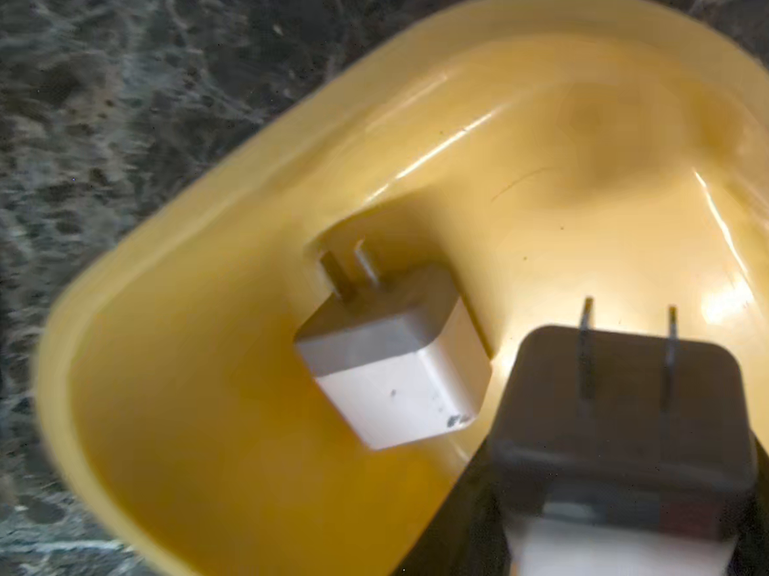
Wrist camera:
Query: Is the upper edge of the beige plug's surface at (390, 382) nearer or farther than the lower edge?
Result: nearer
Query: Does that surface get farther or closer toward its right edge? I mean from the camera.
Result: closer
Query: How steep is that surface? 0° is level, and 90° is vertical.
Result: 1 degree
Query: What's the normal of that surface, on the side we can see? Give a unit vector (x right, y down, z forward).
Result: (-0.39, 0.52, -0.76)
